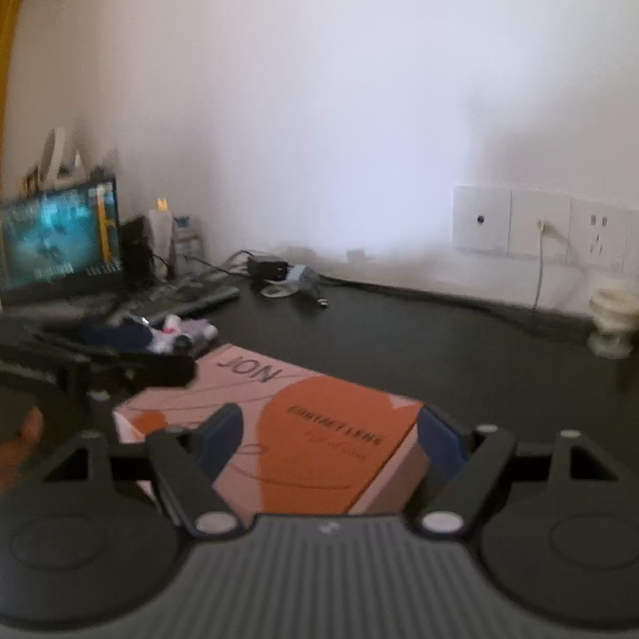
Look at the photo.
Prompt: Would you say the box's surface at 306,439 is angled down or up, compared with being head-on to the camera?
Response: Up

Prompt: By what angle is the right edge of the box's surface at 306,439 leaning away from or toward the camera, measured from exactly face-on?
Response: 8 degrees toward

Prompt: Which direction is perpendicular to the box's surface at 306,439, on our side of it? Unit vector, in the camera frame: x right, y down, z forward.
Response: [-0.07, -0.91, -0.40]

